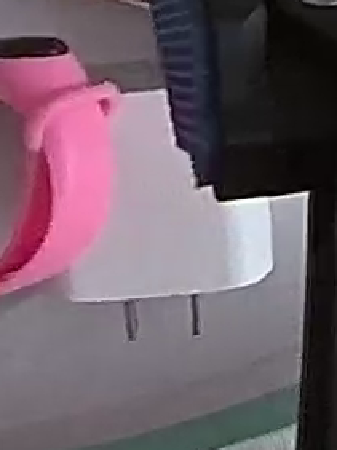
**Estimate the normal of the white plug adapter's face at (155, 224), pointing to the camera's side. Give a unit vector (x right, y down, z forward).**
x=0.02, y=0.40, z=-0.92

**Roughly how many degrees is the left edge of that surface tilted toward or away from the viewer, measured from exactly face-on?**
0 degrees.

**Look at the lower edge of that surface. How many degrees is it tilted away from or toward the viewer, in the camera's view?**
24 degrees away.

